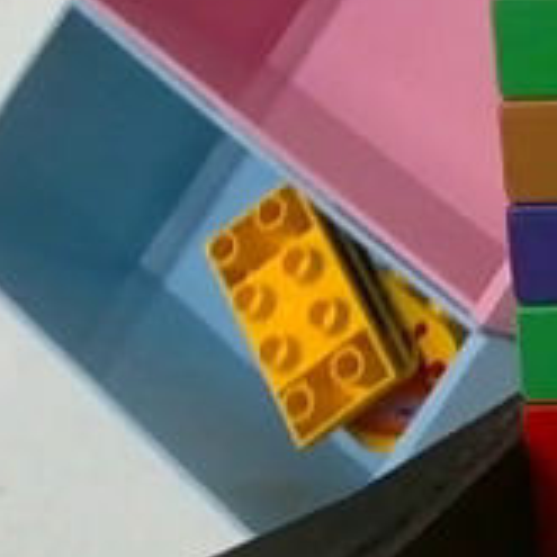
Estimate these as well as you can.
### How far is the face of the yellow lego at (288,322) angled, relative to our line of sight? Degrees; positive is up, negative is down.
10

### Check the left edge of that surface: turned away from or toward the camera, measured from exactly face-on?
away

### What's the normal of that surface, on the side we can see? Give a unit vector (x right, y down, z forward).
(-0.63, -0.16, -0.76)

